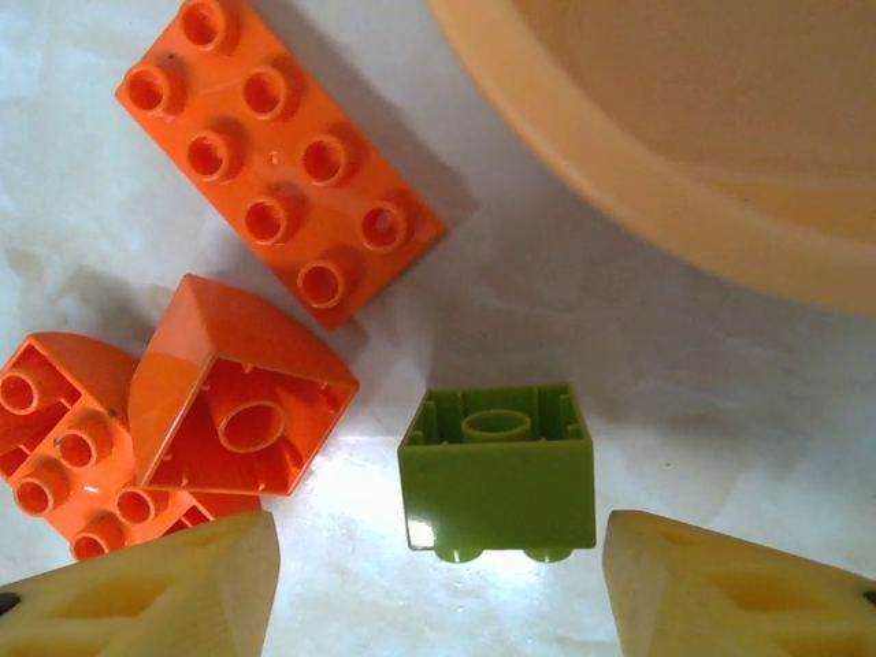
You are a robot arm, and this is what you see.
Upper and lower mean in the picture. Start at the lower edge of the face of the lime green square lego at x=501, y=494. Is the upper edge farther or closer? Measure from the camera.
closer
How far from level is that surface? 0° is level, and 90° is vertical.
2 degrees
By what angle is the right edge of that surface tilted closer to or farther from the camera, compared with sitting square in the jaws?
closer to the camera by 7 degrees
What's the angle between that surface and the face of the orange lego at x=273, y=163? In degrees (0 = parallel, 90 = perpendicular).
3 degrees
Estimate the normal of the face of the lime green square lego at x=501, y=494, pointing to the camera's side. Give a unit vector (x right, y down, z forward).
(-0.12, 0.17, -0.98)
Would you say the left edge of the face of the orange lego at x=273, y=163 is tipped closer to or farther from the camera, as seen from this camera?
farther from the camera
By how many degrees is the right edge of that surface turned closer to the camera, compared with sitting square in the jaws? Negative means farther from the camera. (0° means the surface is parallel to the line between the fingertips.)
7
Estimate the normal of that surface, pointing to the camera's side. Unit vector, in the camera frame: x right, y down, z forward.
(-0.12, 0.22, -0.97)
